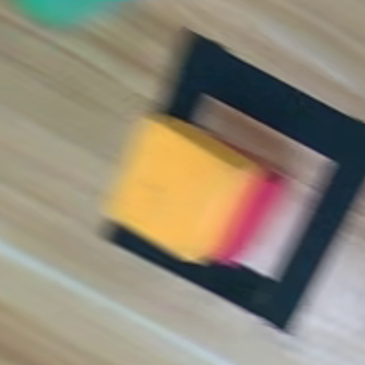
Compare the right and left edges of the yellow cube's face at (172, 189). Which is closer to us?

right

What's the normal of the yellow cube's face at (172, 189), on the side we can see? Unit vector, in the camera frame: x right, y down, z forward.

(-0.29, 0.06, -0.96)

